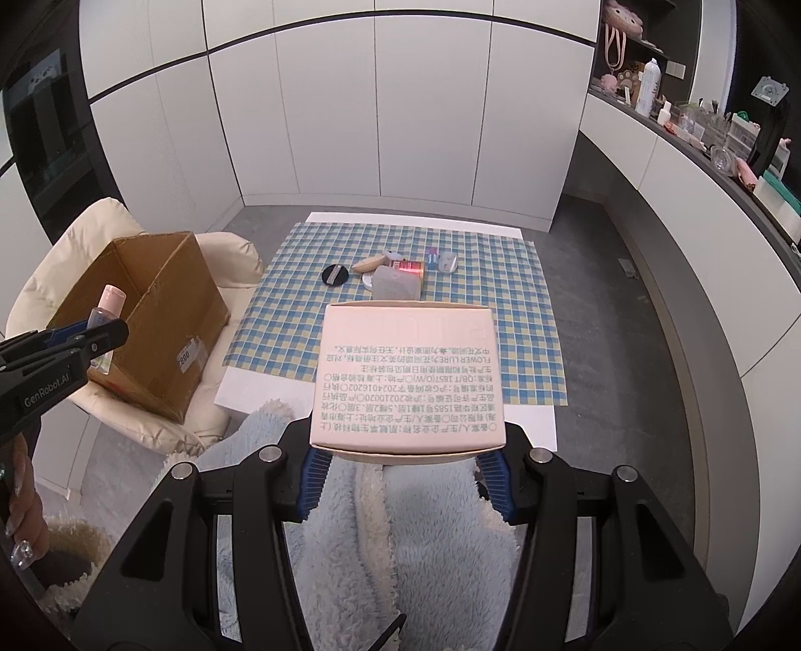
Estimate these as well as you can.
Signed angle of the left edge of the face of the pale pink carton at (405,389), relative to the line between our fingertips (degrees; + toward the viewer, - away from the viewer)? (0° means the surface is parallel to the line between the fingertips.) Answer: 2
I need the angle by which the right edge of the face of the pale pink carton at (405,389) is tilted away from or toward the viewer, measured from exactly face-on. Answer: Away by 3 degrees.
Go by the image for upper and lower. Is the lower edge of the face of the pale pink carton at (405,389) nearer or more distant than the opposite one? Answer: Nearer.
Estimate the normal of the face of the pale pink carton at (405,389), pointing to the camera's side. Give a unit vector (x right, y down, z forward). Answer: x=0.03, y=-0.44, z=-0.90
